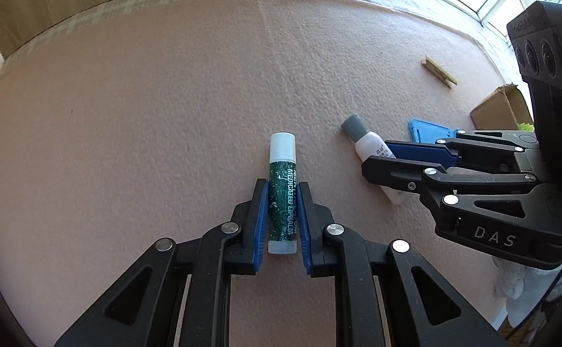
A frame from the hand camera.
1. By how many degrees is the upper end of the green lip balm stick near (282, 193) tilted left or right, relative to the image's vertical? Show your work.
Ends: upper (283, 132); lower (280, 254)
Result: 1° right
